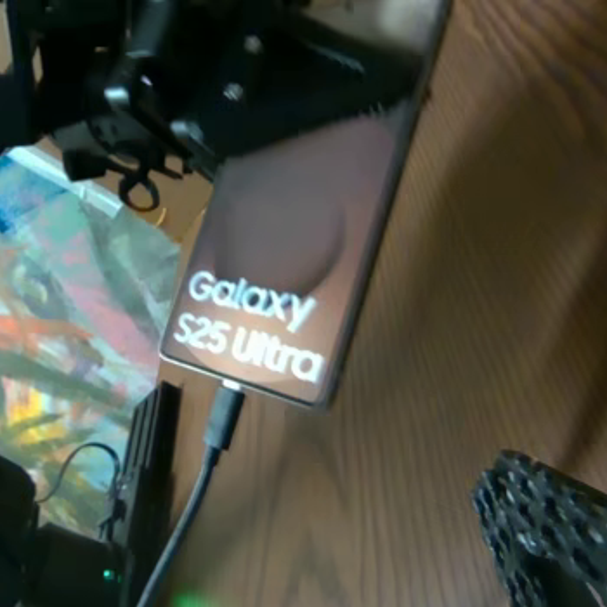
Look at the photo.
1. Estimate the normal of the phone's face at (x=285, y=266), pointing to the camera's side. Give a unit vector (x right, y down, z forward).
(-0.44, -0.26, -0.86)
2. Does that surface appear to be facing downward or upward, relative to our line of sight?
Upward.
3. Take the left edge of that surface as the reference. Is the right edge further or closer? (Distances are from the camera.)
Closer.
